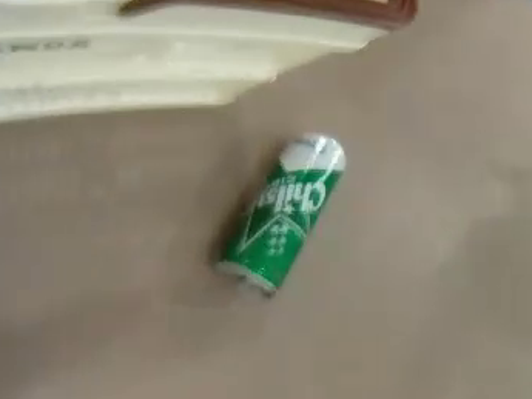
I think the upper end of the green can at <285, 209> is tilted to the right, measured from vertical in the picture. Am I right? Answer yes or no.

Yes

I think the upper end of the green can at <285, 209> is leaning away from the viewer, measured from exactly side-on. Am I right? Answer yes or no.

Yes

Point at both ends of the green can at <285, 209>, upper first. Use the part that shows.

<327, 135> and <246, 284>

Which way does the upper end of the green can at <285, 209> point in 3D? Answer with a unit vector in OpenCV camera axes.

x=0.46, y=-0.82, z=0.34

